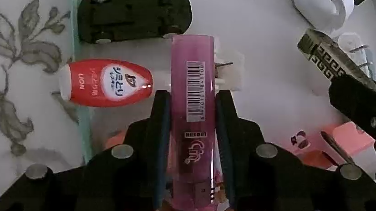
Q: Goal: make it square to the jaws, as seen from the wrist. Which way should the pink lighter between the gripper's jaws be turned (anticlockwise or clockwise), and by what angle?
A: turn it 2° clockwise
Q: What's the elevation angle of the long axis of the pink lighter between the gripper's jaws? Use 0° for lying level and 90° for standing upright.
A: 2°
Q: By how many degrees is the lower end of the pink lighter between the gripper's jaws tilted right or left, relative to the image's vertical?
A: 1° right
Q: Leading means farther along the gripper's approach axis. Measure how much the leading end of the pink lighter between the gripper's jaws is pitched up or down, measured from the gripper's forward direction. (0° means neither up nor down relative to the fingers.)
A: 57° up
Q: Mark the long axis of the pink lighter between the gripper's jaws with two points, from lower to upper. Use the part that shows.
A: (195,210) and (191,34)
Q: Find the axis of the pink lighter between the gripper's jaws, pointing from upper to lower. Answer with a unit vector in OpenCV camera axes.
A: (0.02, 1.00, -0.02)
